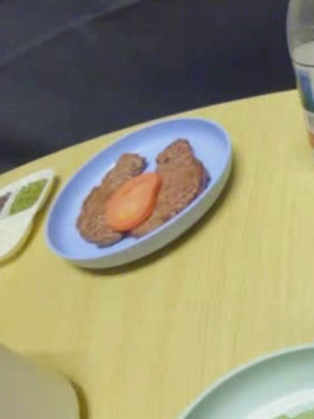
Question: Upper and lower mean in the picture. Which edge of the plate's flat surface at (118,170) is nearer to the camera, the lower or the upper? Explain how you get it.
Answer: Normal (right, down, forward): x=-0.43, y=-0.66, z=-0.62
Result: the lower edge

